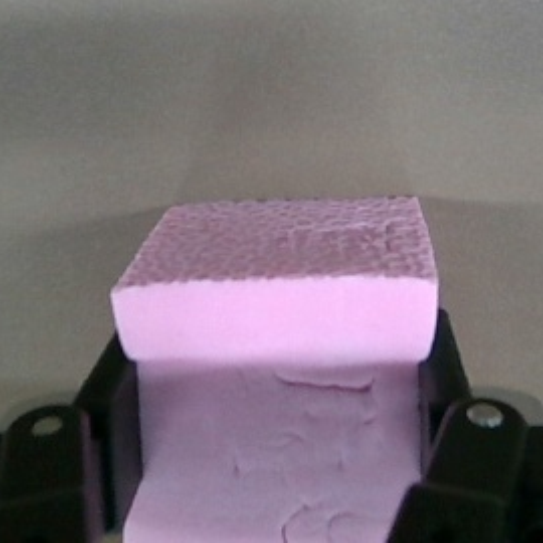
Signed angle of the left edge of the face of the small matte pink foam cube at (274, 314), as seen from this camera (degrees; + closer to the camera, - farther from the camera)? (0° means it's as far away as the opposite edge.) -5
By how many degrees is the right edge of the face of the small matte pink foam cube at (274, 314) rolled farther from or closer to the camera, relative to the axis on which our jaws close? 1° closer
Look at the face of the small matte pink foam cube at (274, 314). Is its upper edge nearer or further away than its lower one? nearer
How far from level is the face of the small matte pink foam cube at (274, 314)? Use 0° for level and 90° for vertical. 8°
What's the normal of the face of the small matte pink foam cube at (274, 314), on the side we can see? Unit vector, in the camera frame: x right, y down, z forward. (-0.10, 0.25, -0.96)
